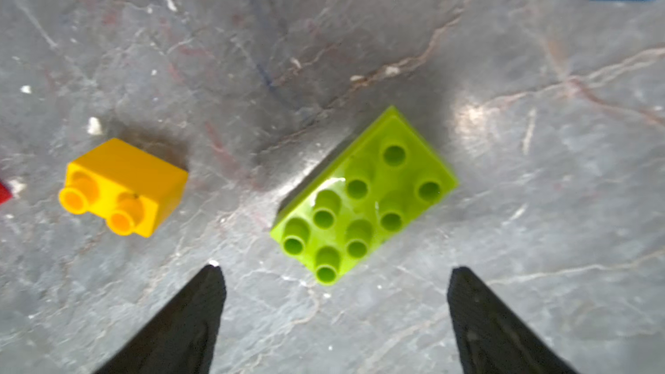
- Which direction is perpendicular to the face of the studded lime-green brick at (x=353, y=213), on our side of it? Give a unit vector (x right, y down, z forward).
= x=-0.18, y=0.49, z=-0.85
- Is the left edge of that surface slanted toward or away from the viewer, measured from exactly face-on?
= away
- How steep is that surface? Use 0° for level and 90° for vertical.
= 5 degrees
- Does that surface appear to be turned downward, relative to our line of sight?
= yes
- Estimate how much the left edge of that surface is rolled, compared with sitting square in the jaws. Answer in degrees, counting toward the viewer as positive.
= -9
